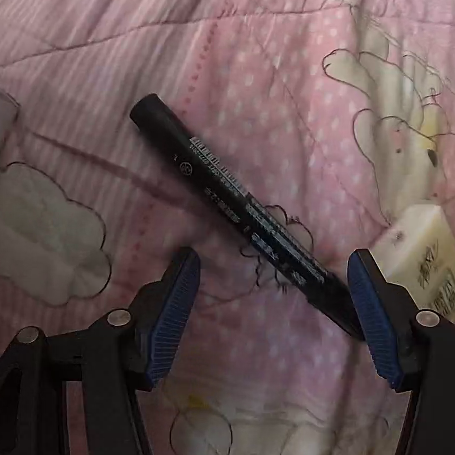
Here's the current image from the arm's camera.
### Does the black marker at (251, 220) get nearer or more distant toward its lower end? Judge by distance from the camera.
more distant

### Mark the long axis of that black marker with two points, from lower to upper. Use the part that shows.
(369, 333) and (139, 100)

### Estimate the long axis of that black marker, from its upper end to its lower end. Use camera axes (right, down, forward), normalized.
x=0.70, y=0.70, z=0.12

